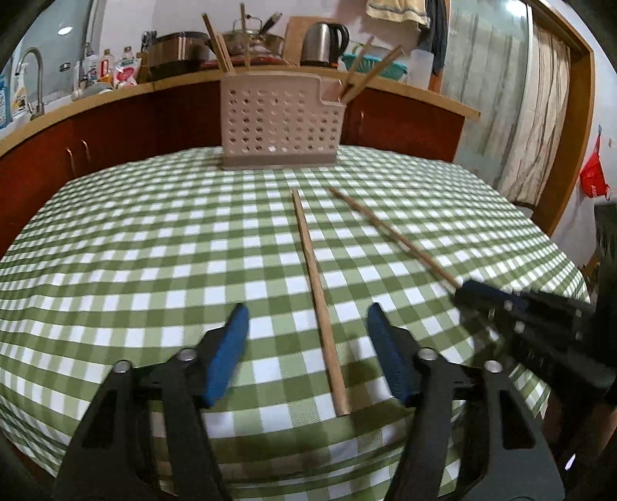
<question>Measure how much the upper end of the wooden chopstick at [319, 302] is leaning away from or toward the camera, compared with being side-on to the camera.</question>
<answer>47° away from the camera</answer>
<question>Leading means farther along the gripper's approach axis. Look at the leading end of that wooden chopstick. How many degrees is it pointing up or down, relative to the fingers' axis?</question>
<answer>25° up</answer>
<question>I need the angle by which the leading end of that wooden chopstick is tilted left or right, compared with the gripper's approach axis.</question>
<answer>9° left</answer>
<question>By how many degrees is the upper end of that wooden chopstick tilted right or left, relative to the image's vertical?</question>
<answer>12° left</answer>
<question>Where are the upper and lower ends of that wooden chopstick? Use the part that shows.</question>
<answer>[294, 188] and [344, 415]</answer>
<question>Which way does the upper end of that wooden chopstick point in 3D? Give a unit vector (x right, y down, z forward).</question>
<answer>[-0.14, -0.65, 0.75]</answer>
